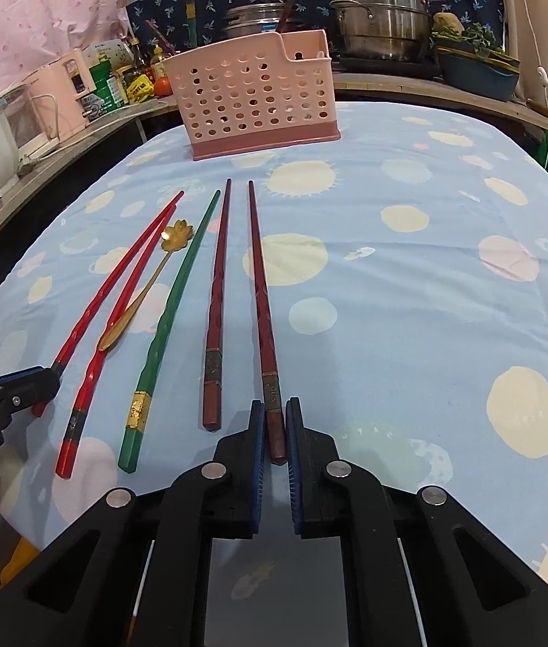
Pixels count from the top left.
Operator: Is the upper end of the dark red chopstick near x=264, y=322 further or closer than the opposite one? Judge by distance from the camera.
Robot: further
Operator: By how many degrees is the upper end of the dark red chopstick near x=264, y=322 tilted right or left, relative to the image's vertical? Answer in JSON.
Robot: {"direction": "left", "degrees": 6}
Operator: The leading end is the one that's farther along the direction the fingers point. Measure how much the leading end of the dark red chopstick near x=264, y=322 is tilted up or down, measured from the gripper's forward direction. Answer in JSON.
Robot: {"direction": "up", "degrees": 38}
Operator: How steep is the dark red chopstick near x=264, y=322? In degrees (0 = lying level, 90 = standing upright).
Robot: 0 deg
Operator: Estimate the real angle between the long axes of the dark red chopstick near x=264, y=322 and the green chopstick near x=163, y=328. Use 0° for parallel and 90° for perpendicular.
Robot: 10 deg
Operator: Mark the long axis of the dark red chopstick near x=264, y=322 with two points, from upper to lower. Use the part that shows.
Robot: x=250, y=180 and x=280, y=464
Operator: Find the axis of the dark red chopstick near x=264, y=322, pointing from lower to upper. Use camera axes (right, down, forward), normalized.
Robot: (-0.10, -0.77, 0.63)
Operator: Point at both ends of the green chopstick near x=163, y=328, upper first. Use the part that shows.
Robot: x=219, y=190 and x=125, y=472
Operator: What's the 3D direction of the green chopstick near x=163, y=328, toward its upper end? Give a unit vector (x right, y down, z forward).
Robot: (0.07, -0.78, 0.62)
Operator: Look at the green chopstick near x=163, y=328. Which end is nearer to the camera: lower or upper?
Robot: the lower end
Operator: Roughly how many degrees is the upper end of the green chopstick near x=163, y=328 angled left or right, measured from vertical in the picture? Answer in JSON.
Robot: {"direction": "right", "degrees": 18}
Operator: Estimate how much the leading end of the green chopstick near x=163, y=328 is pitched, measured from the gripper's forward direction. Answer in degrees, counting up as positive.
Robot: 39
